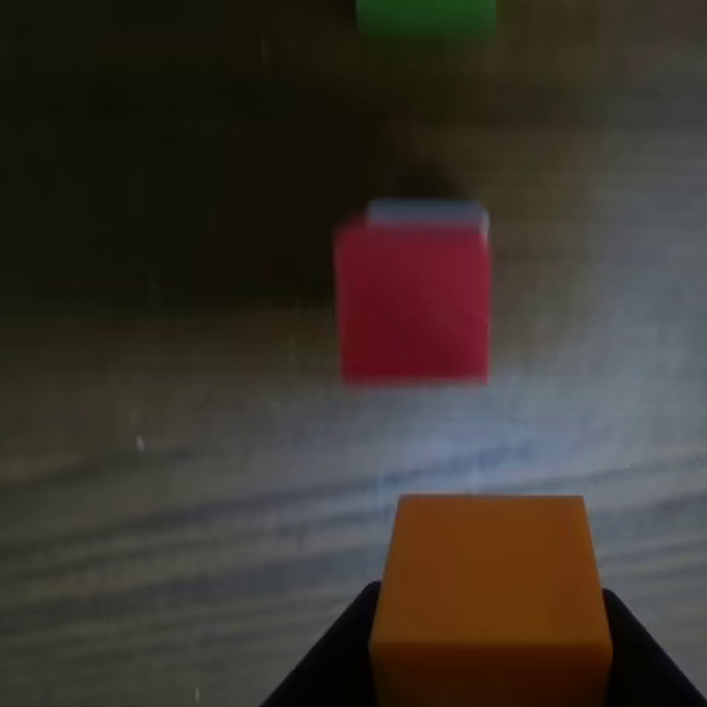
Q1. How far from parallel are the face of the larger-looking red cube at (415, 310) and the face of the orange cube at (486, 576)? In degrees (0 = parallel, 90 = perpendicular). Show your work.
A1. Normal (right, down, forward): (-0.15, 0.32, -0.93)
Other normal: (-0.07, -0.88, -0.46)
Result: 81°

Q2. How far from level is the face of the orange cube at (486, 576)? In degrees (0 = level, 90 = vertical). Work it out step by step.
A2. Normal (right, down, forward): (-0.07, -0.88, -0.46)
Up: (-0.10, 0.30, -0.95)
Result: 80°

